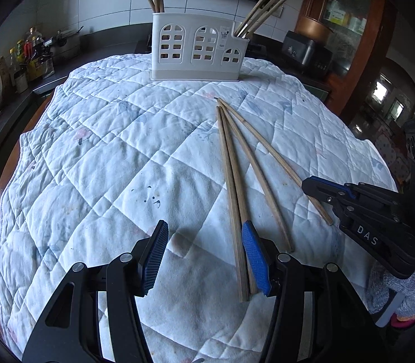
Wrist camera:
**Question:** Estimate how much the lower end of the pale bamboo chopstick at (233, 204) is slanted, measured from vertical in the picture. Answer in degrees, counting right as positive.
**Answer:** 8

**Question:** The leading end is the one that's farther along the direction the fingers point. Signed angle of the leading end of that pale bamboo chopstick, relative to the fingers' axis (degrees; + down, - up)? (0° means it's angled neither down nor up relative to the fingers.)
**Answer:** -40

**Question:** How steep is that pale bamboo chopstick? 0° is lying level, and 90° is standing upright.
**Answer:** 1 deg

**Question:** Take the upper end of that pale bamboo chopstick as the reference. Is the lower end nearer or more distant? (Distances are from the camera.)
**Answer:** nearer

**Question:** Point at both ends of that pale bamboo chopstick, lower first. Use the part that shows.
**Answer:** (243, 302) and (217, 106)

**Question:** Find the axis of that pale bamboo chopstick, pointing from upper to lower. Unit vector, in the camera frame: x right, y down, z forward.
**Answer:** (0.05, 0.83, -0.56)

